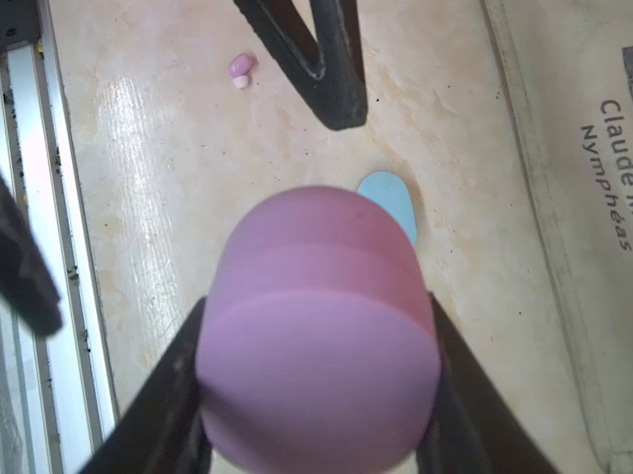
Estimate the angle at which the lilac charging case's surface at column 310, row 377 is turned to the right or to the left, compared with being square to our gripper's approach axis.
2 deg to the left.

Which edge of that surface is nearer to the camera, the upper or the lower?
The upper edge.

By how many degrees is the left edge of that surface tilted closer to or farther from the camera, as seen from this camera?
3 deg farther from the camera.

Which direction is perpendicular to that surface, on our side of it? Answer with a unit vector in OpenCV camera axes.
(-0.03, 0.57, -0.82)

